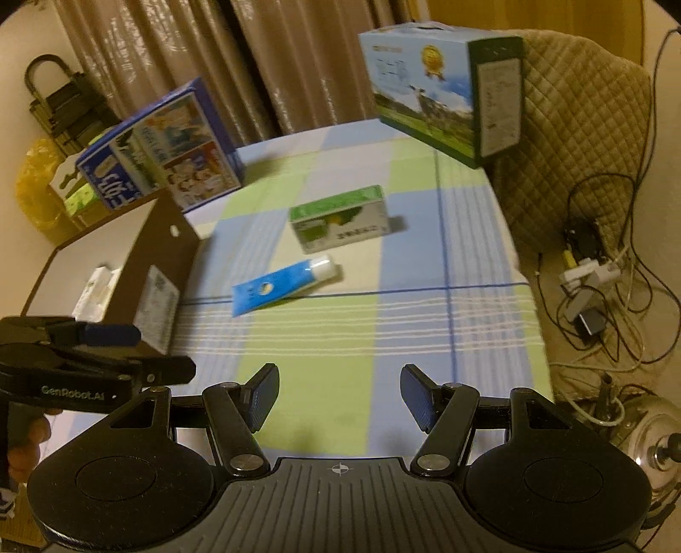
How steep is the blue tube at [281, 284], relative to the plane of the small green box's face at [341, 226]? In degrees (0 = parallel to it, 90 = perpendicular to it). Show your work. Ends: right [334, 262]; left [228, 305]
Axis, left to right (right, down, forward): x=0.89, y=-0.33, z=-0.30
Other normal: x=0.08, y=0.71, z=-0.69
Result: 2°
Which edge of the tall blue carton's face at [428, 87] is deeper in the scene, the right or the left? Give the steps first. Normal (right, down, forward): x=-0.86, y=0.49, z=-0.13
Result: left
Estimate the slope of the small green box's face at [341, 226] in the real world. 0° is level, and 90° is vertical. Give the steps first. Normal (right, down, forward): x=0.08, y=0.71, z=-0.69
Up: x=-0.25, y=-0.62, z=-0.74
Result: 87°
